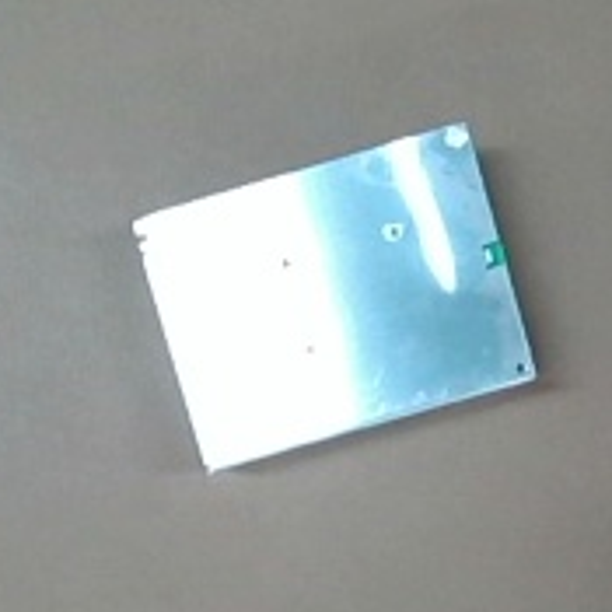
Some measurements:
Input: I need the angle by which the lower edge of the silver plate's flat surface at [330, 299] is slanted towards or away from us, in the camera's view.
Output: 3° towards
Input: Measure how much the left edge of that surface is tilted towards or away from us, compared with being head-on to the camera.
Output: 5° away
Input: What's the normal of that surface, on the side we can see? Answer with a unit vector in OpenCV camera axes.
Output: (-0.11, -0.06, -0.99)
